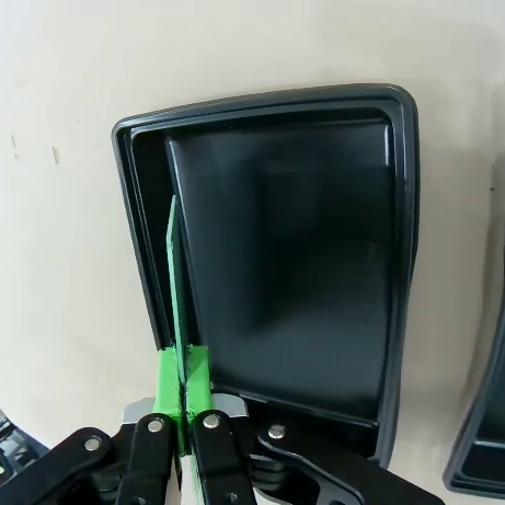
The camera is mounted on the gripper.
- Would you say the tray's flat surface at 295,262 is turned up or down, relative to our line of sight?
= down
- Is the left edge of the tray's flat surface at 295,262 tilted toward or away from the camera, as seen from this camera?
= away
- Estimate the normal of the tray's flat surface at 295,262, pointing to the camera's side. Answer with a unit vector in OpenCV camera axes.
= x=-0.44, y=0.34, z=-0.83
